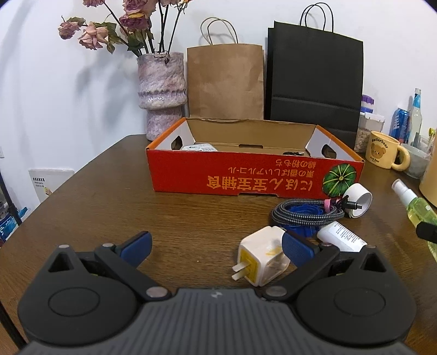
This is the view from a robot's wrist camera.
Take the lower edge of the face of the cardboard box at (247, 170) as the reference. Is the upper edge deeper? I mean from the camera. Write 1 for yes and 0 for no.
0
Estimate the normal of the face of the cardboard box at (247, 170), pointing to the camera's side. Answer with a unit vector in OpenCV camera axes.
(-0.09, 0.51, -0.85)
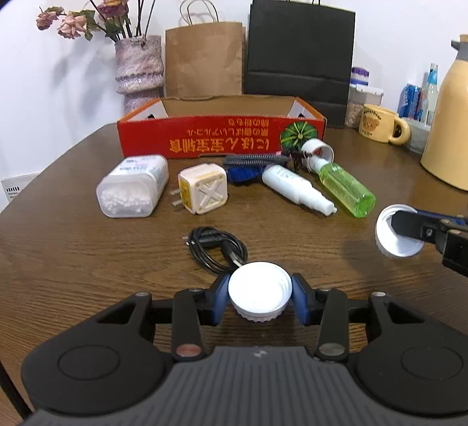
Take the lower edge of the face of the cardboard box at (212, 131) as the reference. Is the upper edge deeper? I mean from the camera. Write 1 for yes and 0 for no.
0
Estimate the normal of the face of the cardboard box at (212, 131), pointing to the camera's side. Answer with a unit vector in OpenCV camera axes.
(-0.02, 0.62, -0.79)
